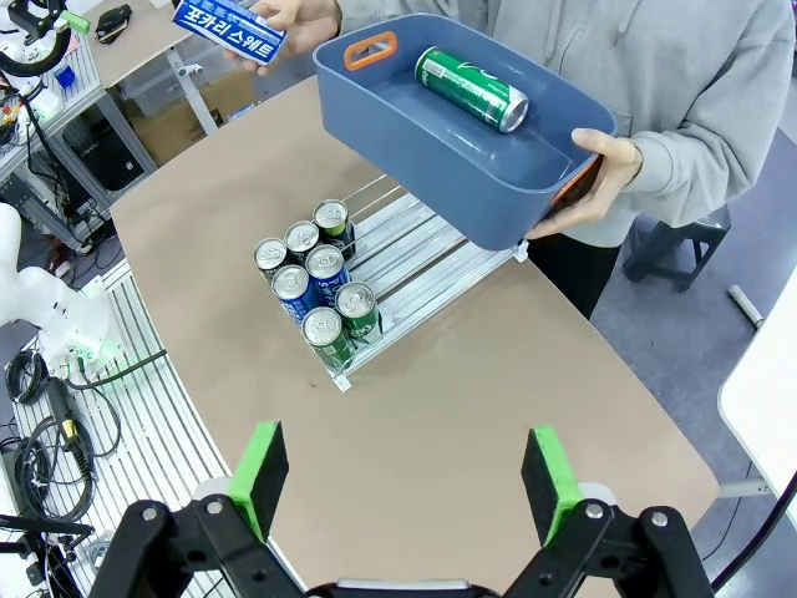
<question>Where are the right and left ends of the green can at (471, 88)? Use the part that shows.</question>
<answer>(524, 118) and (417, 61)</answer>
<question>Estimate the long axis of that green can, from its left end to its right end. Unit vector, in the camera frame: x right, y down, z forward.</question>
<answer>x=0.72, y=0.61, z=-0.32</answer>
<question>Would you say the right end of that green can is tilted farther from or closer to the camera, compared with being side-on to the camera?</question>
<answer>Closer</answer>
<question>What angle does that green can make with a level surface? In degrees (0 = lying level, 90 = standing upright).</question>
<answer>1 degree</answer>
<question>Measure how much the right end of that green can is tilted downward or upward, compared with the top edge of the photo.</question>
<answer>Down by 28 degrees</answer>
